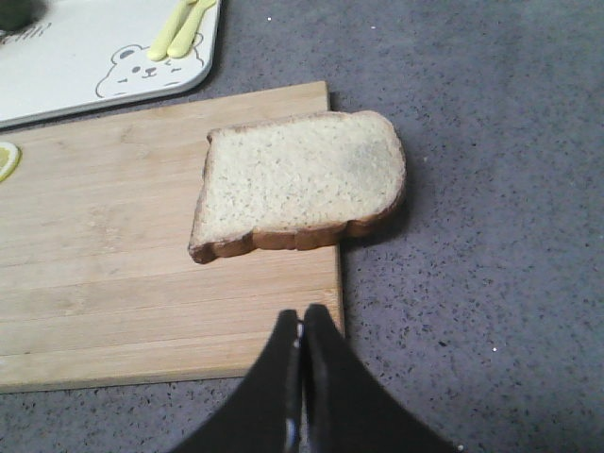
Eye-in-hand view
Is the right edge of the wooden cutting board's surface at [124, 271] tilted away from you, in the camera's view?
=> No
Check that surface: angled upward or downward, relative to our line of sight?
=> Up
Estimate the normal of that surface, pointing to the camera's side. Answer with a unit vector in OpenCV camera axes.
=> x=-0.20, y=-0.57, z=-0.80
